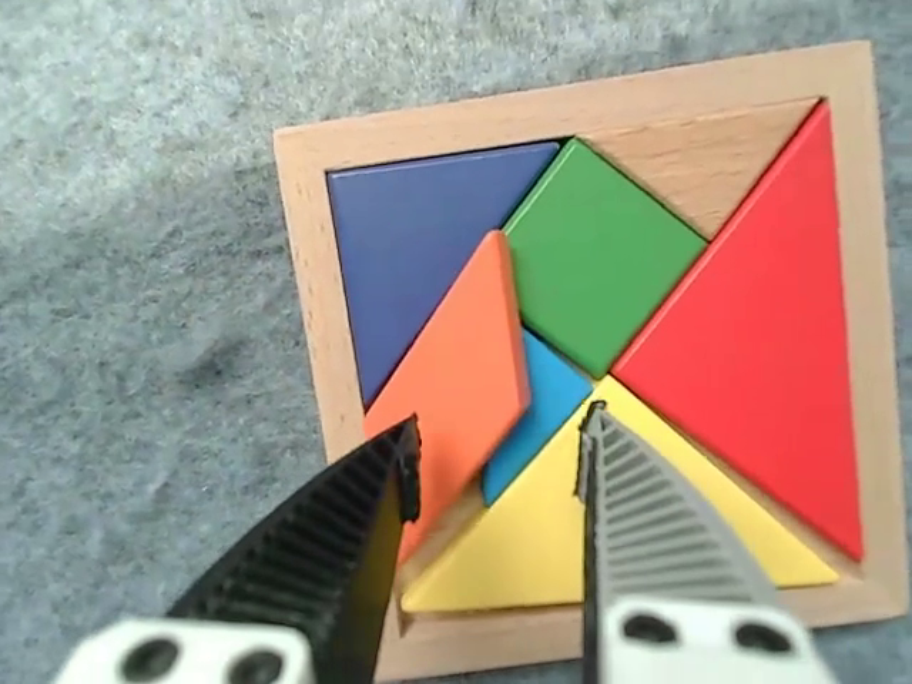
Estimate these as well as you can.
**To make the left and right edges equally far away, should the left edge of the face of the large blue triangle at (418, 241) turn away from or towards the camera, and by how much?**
Turn it towards the camera by 5°

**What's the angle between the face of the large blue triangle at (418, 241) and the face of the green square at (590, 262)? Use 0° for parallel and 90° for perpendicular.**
0°

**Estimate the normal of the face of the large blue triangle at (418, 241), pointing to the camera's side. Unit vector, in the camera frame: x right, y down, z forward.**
x=-0.03, y=0.10, z=-0.99

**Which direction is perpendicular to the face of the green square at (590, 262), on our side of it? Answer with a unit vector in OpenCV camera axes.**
x=-0.03, y=0.10, z=-0.99

